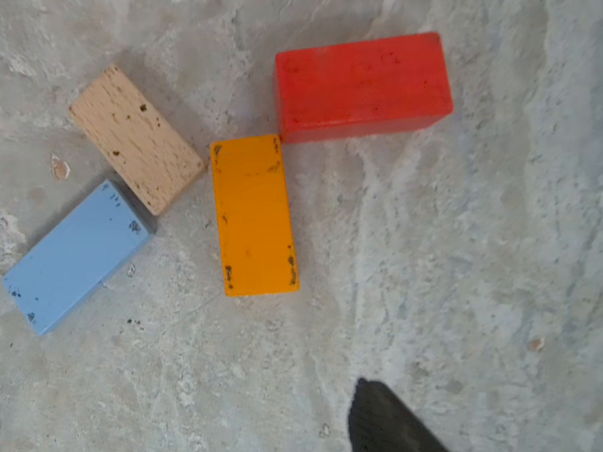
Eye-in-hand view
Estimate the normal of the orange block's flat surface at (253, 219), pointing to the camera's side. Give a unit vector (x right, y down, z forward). x=0.09, y=-0.02, z=-1.00
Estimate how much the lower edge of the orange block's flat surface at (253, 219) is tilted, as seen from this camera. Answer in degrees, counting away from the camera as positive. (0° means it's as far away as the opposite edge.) -2
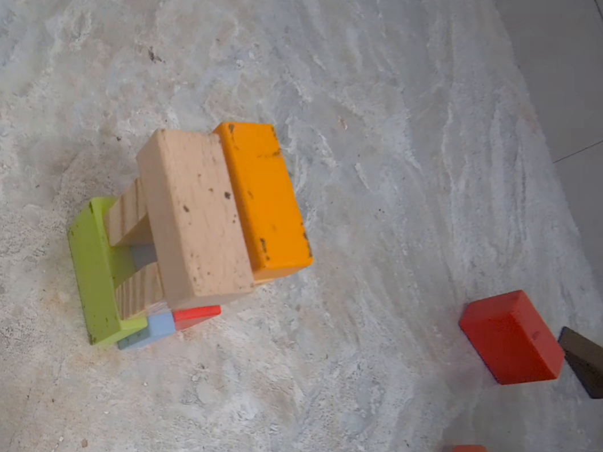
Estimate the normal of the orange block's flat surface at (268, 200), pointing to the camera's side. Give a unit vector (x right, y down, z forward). x=0.76, y=-0.41, z=-0.51
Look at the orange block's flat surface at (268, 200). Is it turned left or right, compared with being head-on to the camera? right
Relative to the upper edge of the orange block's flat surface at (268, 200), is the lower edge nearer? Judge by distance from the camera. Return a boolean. true
